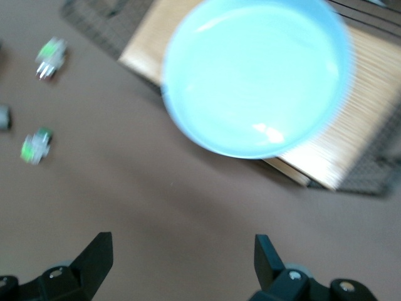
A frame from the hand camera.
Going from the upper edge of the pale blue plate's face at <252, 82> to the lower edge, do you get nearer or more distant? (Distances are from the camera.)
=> nearer
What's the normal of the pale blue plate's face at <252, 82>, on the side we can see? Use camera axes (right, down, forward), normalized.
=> x=-0.25, y=-0.11, z=-0.96
